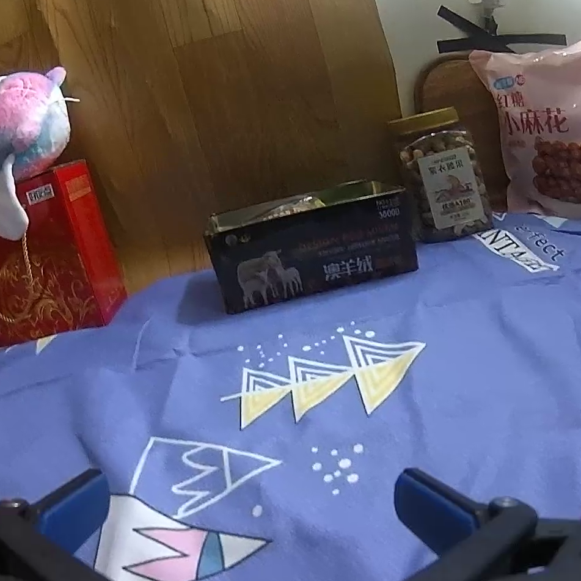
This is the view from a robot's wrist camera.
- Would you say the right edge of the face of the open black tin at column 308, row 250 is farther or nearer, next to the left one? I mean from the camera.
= farther
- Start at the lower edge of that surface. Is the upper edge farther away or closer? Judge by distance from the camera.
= closer
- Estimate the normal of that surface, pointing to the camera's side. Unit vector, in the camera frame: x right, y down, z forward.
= (0.13, 0.31, -0.94)
